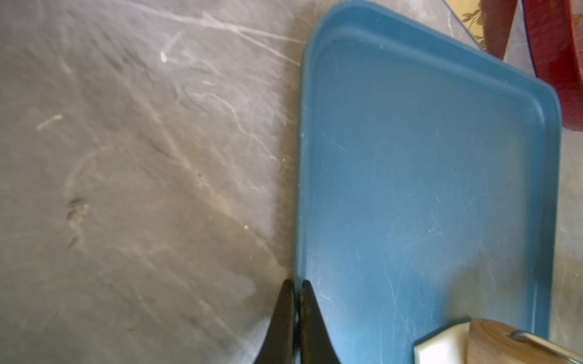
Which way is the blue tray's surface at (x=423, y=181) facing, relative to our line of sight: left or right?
right
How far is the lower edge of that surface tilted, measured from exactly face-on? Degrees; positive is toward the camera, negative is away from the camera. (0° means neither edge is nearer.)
-2
